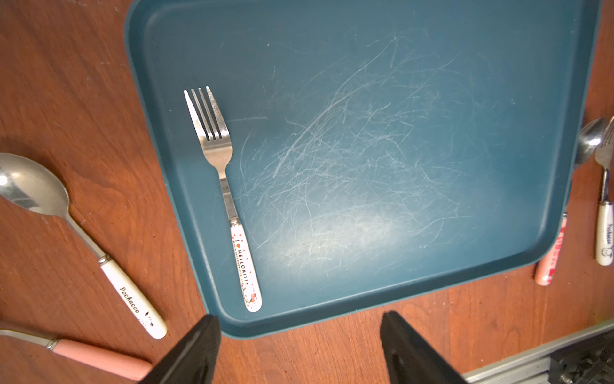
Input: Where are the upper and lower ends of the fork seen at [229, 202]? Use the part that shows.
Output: [201, 87] and [256, 311]
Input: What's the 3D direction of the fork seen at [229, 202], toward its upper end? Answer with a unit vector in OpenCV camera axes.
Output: [-0.17, -0.96, -0.21]
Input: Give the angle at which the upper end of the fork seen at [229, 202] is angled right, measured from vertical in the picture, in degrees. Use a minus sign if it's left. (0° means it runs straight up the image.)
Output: -14
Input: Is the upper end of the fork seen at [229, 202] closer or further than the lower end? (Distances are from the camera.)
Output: Closer.
